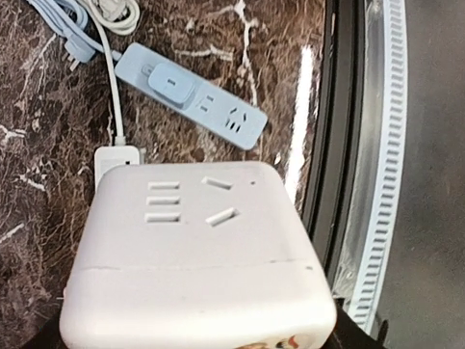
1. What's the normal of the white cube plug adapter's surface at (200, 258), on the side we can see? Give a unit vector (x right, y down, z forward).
[0.05, -0.83, -0.56]
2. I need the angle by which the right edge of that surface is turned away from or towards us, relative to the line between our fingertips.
away from us by 1 degree
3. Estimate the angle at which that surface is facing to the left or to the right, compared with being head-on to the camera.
0 degrees
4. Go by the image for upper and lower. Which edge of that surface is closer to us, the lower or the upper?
the lower edge
